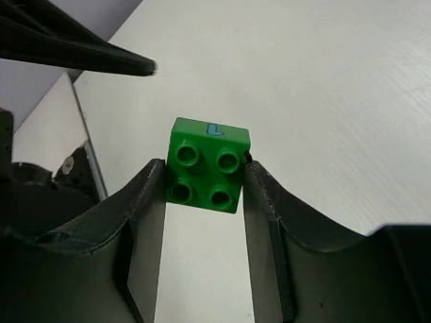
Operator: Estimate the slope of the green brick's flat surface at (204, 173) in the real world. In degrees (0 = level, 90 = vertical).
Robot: 45 deg.
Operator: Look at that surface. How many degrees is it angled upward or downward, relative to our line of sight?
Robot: Down by 16 deg.
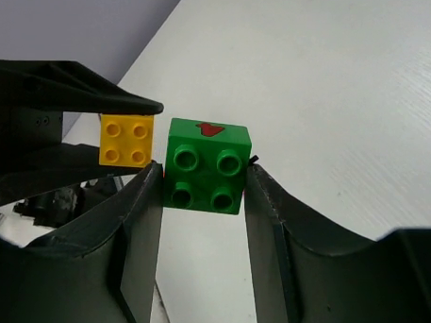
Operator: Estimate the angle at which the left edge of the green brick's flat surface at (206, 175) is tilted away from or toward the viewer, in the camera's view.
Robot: Toward by 1 deg.
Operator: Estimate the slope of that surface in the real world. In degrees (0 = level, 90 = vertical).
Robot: 58 deg.
